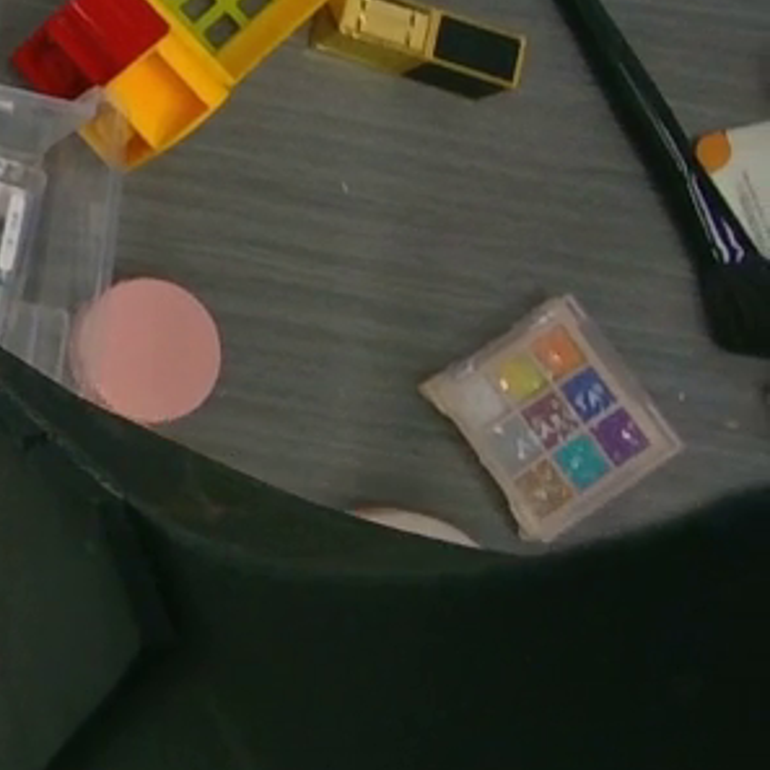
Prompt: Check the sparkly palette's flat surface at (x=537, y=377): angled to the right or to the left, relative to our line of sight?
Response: right

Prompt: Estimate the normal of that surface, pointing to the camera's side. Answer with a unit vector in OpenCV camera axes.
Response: (0.55, -0.03, -0.84)

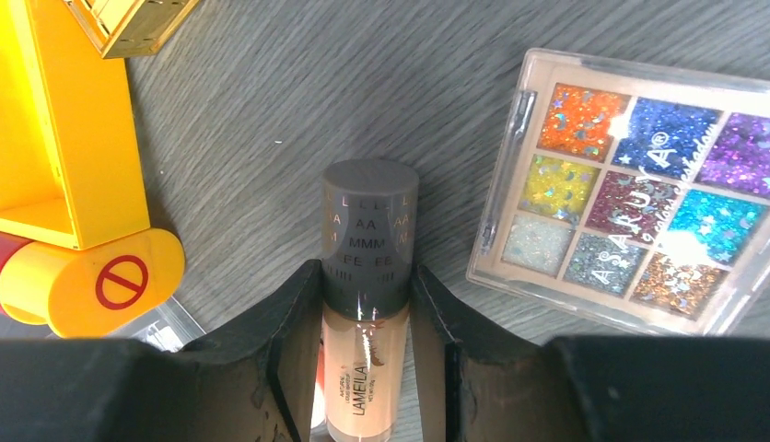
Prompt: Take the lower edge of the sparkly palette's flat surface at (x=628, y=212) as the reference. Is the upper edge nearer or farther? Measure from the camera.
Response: nearer

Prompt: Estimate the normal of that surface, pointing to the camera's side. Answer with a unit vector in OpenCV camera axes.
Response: (-0.37, 0.42, -0.83)

